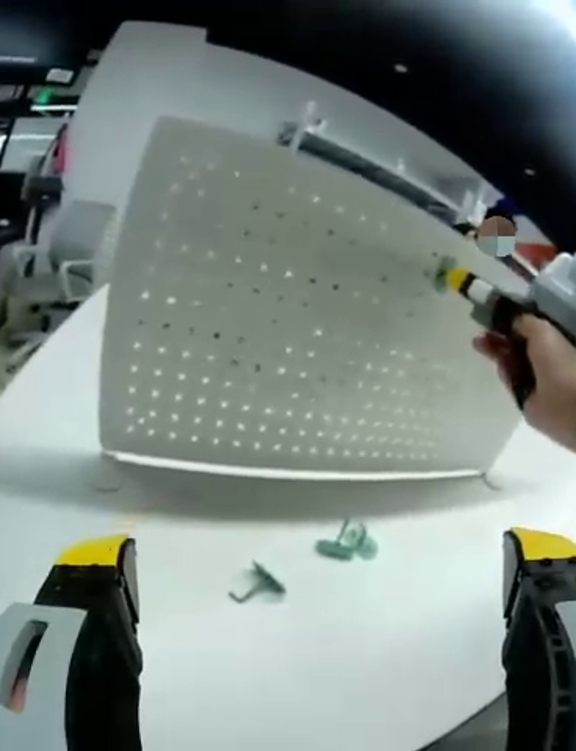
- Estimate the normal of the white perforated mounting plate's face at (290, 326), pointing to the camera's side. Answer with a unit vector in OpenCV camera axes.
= [0.25, 0.47, -0.85]
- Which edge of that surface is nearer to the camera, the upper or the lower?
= upper
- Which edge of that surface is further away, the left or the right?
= right
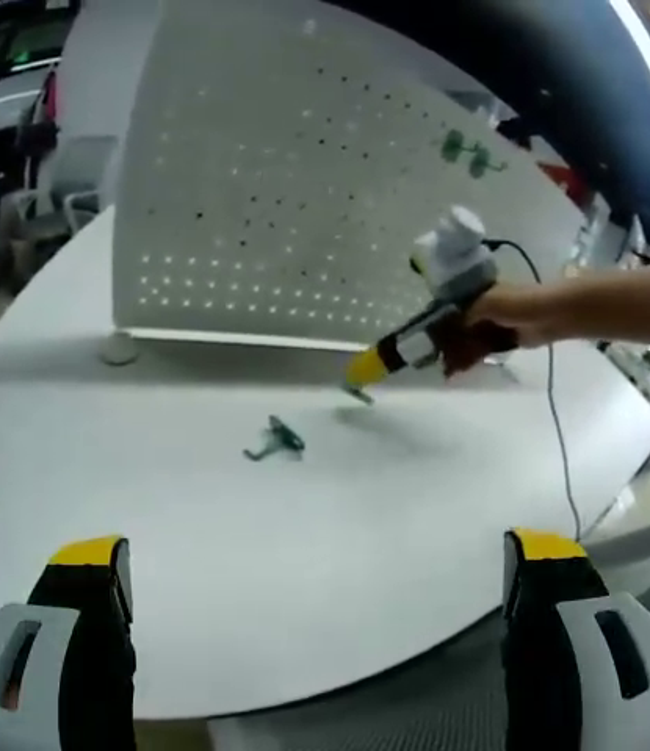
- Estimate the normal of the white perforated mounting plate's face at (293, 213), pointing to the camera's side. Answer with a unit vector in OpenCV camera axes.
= [0.32, 0.65, -0.70]
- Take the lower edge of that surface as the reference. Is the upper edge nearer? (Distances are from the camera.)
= yes
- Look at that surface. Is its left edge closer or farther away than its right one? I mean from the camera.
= closer
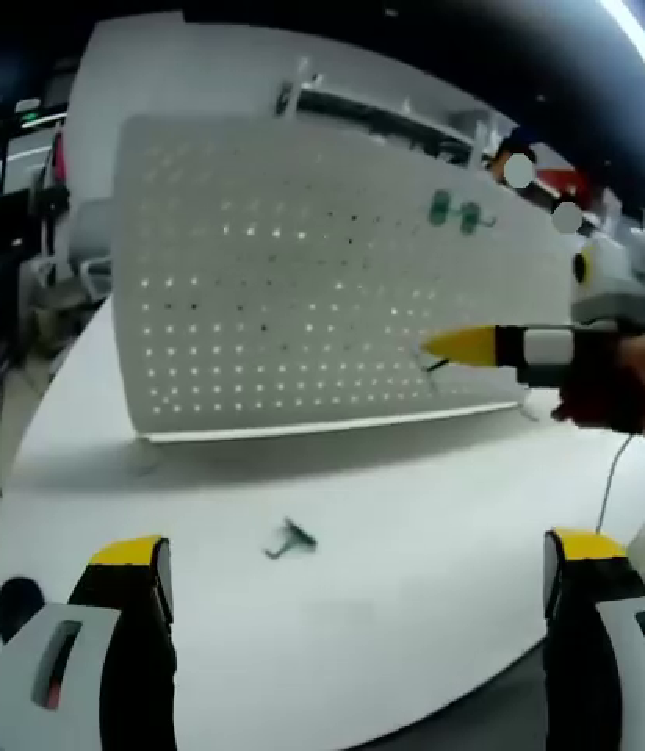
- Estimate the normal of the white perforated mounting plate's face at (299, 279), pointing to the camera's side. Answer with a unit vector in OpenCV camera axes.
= [0.30, 0.54, -0.79]
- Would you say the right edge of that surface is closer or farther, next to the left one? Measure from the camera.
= farther
